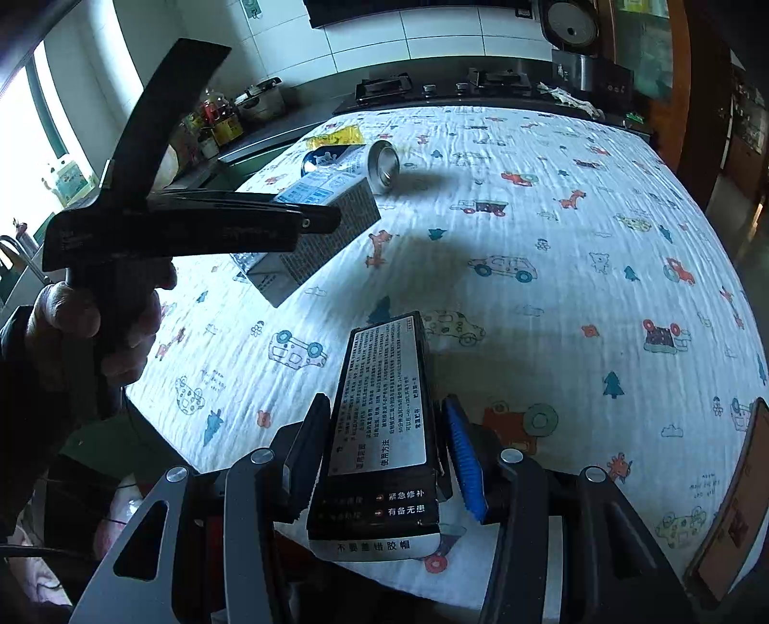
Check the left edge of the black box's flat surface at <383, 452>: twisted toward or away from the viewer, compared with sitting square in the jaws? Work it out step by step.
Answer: Normal (right, down, forward): [-0.27, -0.84, -0.47]
Line between the fingertips: [1.00, 0.00, 0.01]
Result: Away
